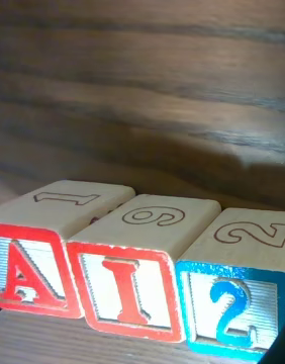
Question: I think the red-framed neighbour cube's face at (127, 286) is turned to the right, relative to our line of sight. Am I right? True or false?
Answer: False

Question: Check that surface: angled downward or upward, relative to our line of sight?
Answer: Downward

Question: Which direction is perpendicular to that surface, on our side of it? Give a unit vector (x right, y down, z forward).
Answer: x=-0.56, y=0.32, z=-0.76

